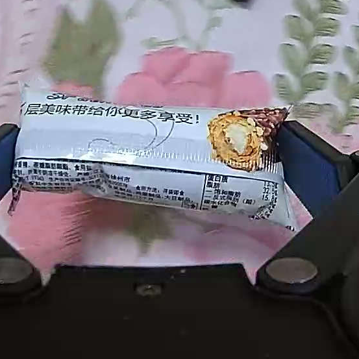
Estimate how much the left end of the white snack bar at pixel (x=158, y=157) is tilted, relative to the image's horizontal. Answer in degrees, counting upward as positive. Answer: 6
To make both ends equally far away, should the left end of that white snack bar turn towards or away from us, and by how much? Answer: 0 degrees
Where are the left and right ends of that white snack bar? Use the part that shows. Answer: (x=13, y=137) and (x=303, y=169)
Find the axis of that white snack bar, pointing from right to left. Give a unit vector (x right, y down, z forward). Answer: (-0.99, -0.10, -0.05)
